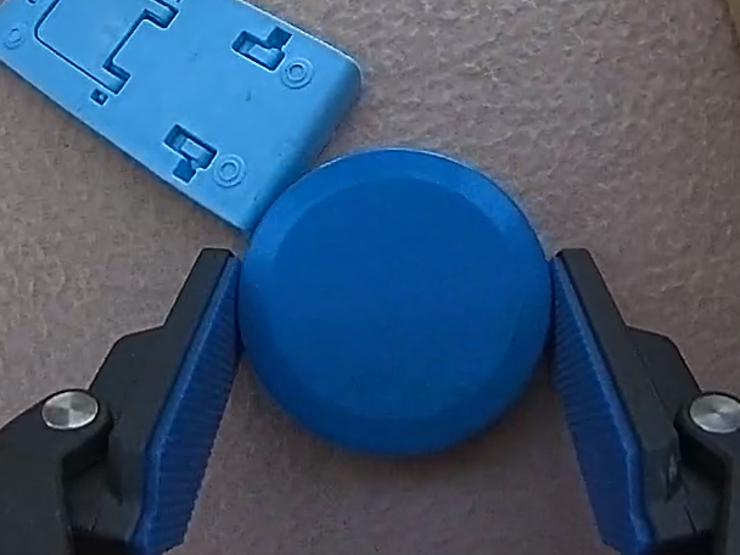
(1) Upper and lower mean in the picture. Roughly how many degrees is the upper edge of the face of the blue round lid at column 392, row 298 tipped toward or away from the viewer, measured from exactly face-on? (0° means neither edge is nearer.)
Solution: Away by 3°
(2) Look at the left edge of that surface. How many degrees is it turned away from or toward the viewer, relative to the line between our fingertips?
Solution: Away by 3°
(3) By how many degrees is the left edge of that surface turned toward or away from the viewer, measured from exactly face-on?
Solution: Away by 3°
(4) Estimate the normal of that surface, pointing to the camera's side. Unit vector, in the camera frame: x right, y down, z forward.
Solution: x=-0.08, y=-0.08, z=-0.99
